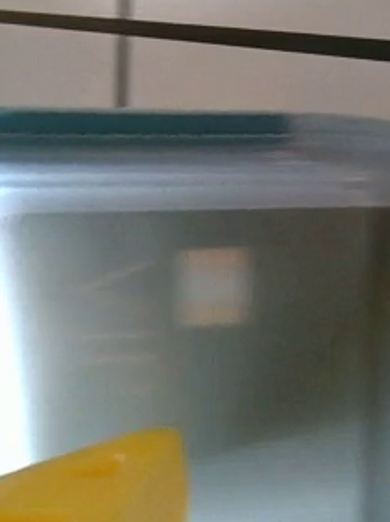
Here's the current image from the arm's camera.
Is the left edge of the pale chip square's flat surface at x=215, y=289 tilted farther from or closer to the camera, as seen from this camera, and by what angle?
4° closer

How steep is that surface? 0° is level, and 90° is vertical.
51°

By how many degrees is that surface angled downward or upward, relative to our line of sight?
22° down

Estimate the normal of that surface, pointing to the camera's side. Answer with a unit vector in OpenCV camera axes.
(0.03, 0.34, -0.94)

